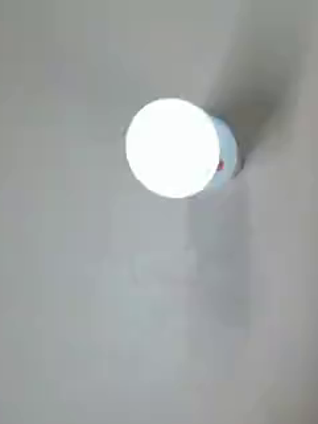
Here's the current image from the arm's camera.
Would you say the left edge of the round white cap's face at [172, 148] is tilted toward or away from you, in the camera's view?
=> away
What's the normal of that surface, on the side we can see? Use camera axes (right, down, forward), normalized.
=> [-0.24, 0.09, -0.97]
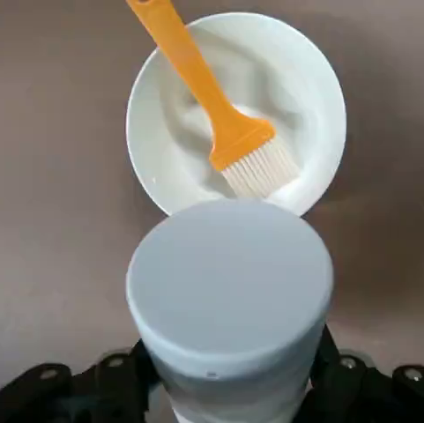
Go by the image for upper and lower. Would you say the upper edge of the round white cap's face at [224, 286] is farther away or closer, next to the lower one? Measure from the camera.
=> farther away
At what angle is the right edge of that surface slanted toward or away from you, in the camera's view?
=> toward by 4 degrees
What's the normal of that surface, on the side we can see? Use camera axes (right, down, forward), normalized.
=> [-0.08, -0.69, -0.72]
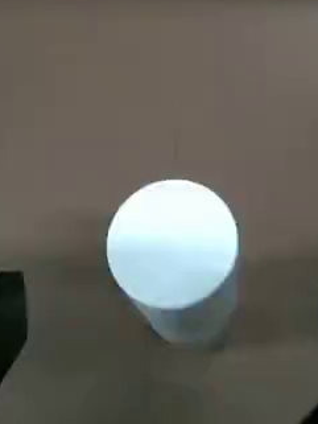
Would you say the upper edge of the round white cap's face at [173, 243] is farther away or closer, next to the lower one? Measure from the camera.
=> farther away
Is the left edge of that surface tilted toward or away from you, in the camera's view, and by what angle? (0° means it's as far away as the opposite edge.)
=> away by 6 degrees
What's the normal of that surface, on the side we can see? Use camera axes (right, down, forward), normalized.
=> [-0.12, -0.35, -0.93]
